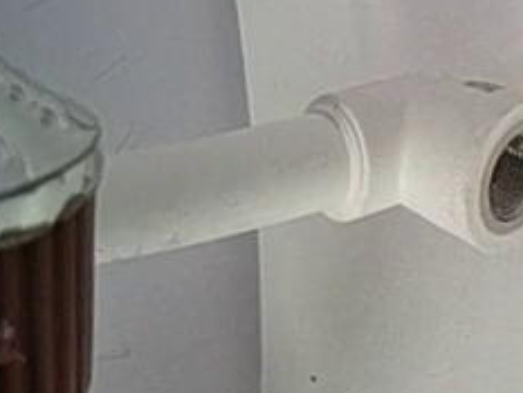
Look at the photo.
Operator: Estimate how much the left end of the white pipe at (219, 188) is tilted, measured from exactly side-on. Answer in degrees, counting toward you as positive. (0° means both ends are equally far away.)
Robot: 28
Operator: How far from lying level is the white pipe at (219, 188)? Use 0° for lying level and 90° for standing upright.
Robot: 85°
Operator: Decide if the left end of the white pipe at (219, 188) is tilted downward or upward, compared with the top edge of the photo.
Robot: down
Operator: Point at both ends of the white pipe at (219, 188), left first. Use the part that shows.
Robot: (90, 222) and (347, 148)
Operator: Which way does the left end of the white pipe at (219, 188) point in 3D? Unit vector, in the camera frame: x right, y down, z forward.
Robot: (-0.83, 0.24, -0.50)
